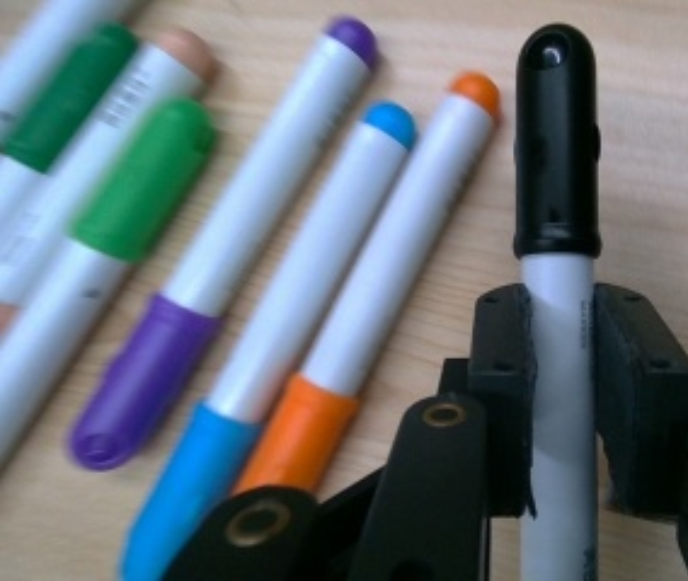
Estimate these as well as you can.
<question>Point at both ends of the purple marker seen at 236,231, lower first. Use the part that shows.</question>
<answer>91,468 and 364,24</answer>
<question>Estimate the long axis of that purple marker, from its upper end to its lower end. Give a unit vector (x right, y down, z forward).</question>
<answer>(-0.49, 0.87, 0.05)</answer>
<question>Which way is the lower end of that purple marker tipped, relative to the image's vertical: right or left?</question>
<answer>left</answer>
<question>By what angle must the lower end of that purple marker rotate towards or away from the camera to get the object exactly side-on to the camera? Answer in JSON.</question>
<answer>{"turn": "towards", "degrees": 3}</answer>
